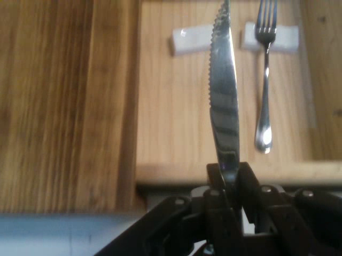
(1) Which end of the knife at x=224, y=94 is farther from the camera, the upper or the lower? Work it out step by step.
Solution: Ends: upper x=219, y=0; lower x=229, y=183
Axis, lower to upper (right, down, forward): [-0.09, -0.97, -0.22]
Result: the lower end
